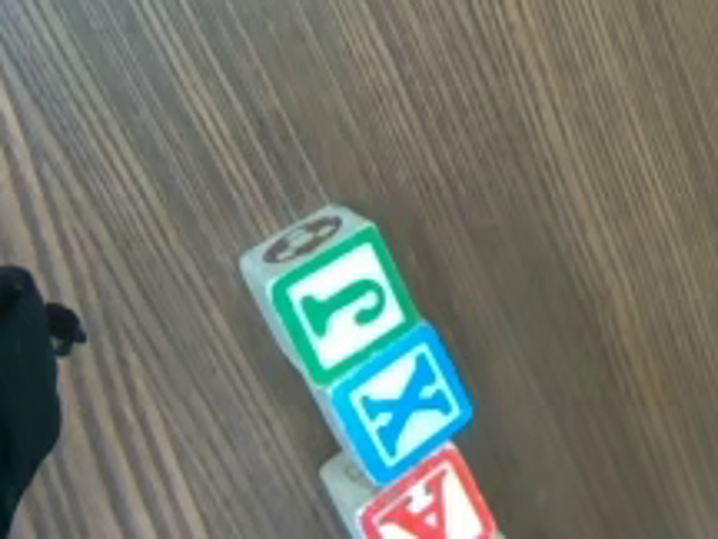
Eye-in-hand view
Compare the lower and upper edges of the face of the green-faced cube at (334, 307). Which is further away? The lower edge
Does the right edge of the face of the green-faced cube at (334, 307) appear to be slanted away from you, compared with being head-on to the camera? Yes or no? Yes
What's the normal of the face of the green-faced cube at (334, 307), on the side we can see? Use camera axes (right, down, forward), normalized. x=0.31, y=0.21, z=-0.93
